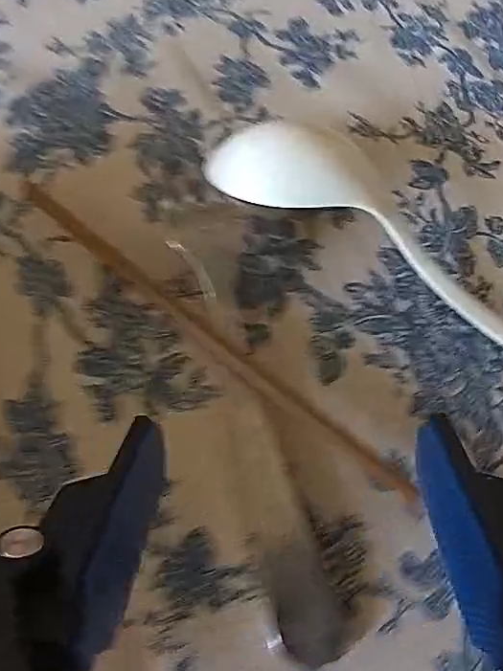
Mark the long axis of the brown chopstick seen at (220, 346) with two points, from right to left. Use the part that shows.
(423, 497) and (24, 186)

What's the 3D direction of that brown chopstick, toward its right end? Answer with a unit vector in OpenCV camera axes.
x=0.77, y=0.58, z=-0.27

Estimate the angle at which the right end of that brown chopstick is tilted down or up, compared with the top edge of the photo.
38 degrees down

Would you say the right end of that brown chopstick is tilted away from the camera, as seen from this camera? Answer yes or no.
No

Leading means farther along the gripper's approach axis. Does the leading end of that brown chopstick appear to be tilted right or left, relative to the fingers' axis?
Left

